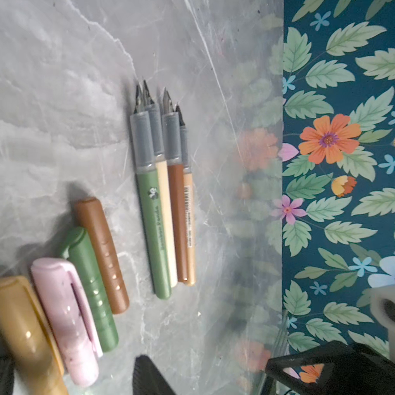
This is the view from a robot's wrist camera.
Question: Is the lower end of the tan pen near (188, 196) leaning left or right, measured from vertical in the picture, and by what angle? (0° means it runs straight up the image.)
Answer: 3° right.

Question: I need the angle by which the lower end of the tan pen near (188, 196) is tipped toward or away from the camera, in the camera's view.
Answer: 2° away.

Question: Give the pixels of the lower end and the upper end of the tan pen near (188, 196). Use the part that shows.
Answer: (193, 285) and (182, 105)

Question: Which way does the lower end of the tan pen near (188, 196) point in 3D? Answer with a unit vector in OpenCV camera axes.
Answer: [0.07, 1.00, 0.04]

